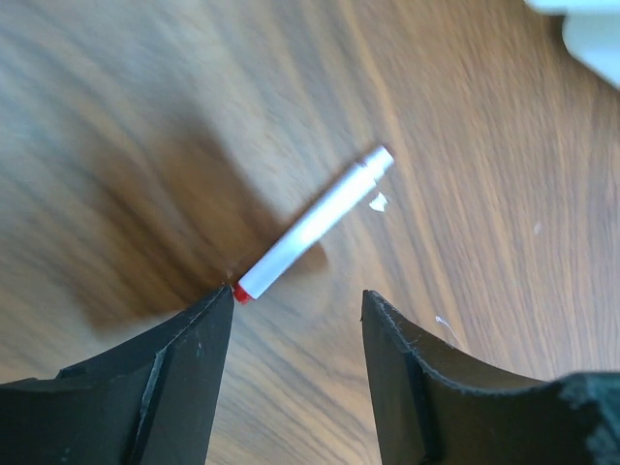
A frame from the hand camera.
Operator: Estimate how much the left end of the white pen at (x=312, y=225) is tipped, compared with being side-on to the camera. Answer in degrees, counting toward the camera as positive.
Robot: 7
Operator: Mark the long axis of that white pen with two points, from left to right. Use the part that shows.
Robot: (x=237, y=299) and (x=388, y=151)
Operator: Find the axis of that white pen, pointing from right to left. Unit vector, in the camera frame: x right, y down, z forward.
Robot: (-0.71, 0.70, -0.09)
